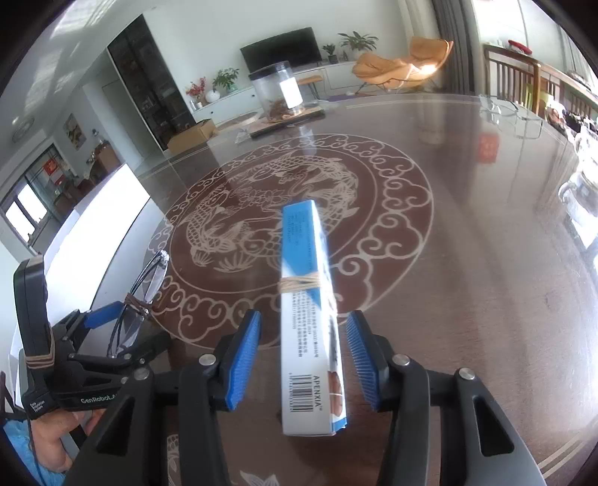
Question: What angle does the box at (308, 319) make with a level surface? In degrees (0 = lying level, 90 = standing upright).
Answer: 0°

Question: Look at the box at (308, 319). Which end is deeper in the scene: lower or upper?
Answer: Upper

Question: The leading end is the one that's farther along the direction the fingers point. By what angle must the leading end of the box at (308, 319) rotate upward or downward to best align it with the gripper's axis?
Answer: Turn it down by 36°

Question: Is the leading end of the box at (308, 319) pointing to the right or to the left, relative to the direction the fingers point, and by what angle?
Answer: Left by 3°

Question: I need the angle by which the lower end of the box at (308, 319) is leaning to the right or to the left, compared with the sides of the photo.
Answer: Right by 3°

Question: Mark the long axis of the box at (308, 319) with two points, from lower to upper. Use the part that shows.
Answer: (315, 436) and (301, 200)

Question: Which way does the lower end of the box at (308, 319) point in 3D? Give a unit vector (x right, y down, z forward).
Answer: (0.03, 0.74, -0.67)

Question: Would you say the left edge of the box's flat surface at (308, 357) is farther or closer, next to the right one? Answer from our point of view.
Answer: Farther

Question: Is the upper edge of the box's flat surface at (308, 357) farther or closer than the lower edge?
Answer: Farther

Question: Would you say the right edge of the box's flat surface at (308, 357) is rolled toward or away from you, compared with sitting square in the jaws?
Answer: Toward

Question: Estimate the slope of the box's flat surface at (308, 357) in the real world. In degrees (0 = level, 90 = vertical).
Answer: 1°

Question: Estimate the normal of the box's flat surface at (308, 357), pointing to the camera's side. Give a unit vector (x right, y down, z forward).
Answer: (-0.27, -0.63, -0.73)

